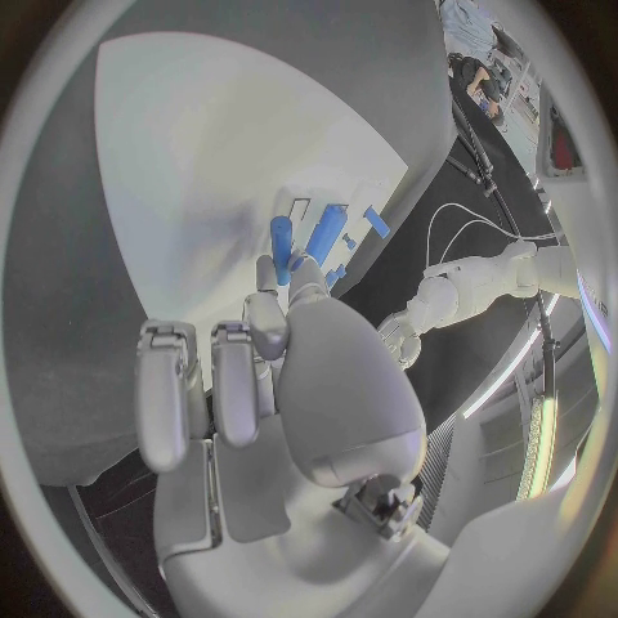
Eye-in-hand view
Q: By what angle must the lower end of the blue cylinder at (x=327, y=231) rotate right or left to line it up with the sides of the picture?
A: Turn it 30° right.
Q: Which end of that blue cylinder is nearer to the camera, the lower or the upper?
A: Upper.
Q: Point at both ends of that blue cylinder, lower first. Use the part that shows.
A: (x=312, y=257) and (x=342, y=205)
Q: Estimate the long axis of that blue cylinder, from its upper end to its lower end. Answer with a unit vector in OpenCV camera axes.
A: (-0.48, 0.54, 0.69)
